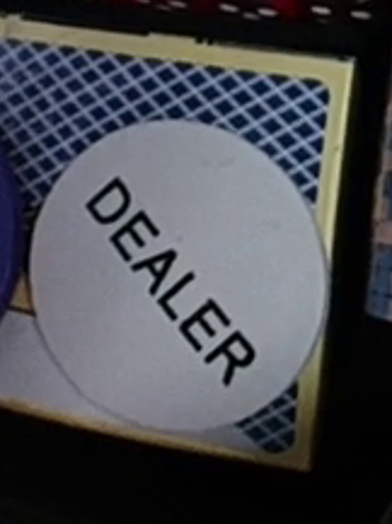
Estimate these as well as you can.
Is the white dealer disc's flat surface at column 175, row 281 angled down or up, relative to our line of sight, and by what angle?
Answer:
Down by 3°
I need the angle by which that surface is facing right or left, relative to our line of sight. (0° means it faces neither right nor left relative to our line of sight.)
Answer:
Left by 17°
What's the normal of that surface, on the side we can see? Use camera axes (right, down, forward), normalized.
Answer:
(-0.27, 0.02, -0.96)
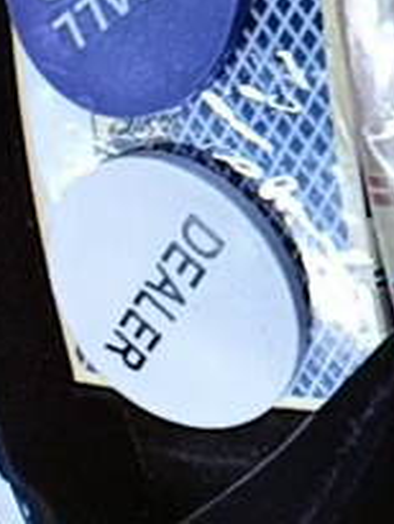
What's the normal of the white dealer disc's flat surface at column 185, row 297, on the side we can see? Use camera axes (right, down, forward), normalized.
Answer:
(-0.48, 0.35, -0.80)
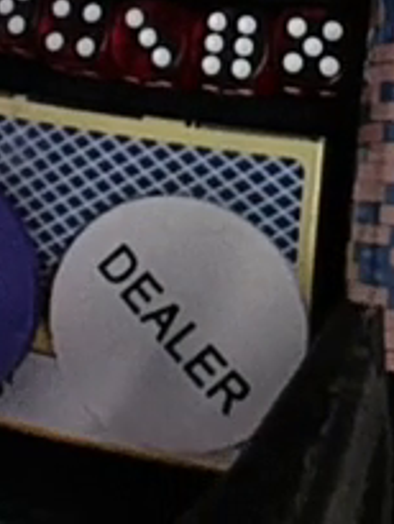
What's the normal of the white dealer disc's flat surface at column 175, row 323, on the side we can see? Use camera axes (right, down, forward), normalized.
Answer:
(-0.21, 0.05, -0.98)
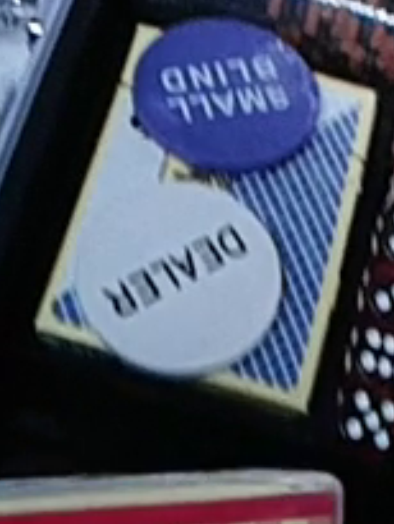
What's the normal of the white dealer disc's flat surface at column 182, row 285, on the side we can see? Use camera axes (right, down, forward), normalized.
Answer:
(0.09, -0.40, -0.91)
